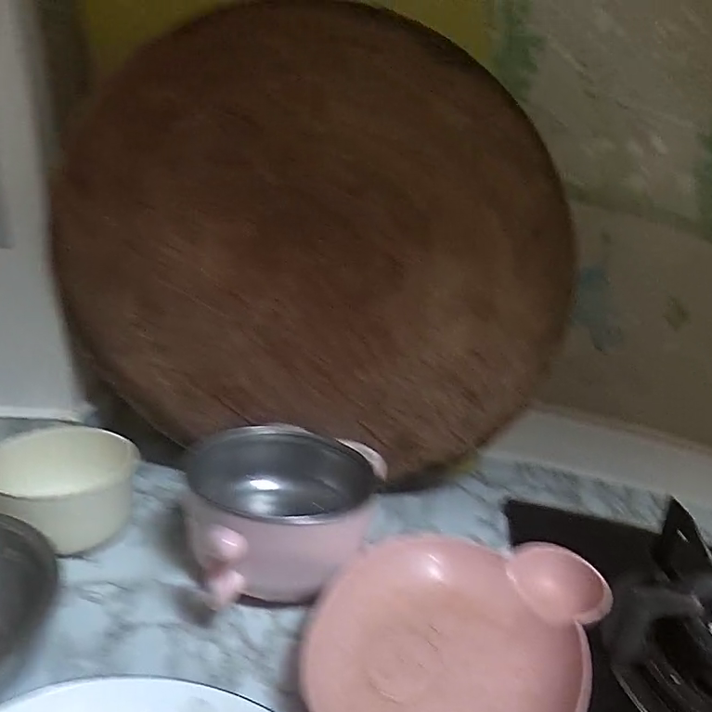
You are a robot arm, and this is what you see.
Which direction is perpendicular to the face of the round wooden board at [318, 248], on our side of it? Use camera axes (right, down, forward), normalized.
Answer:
[0.02, 0.34, -0.94]
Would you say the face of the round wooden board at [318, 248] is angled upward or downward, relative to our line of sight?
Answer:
down
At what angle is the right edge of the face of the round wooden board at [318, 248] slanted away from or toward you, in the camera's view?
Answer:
0 deg
